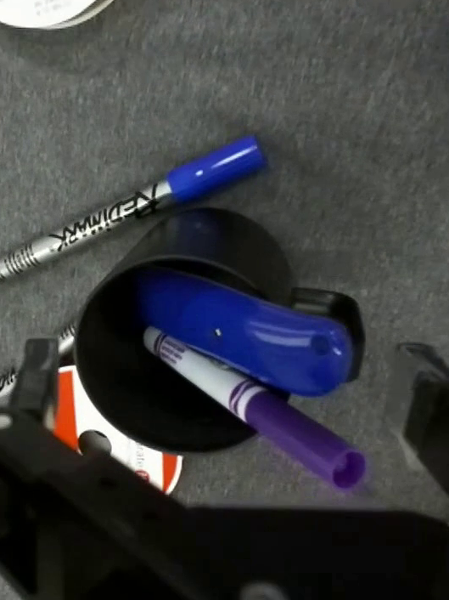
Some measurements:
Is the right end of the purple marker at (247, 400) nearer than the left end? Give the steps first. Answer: Ends: right (362, 477); left (144, 332)
Axis, left to right (right, down, forward): (0.58, 0.27, -0.77)
Result: yes
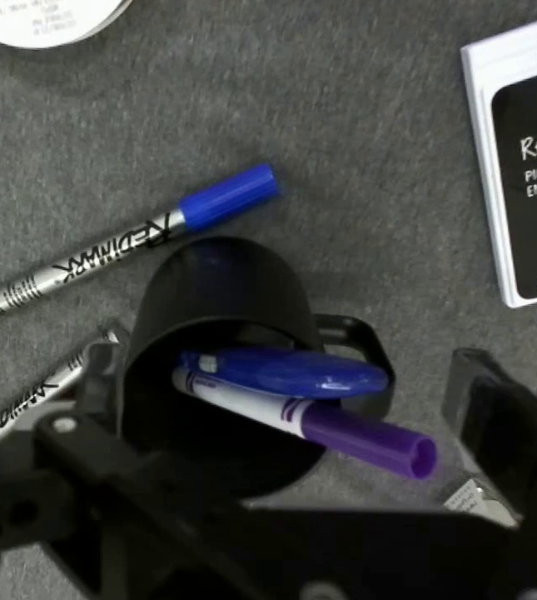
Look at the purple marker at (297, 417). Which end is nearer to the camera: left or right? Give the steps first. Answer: Ends: left (172, 376); right (436, 462)
Axis, right to left (right, down, forward): (-0.63, -0.05, 0.77)
Result: right
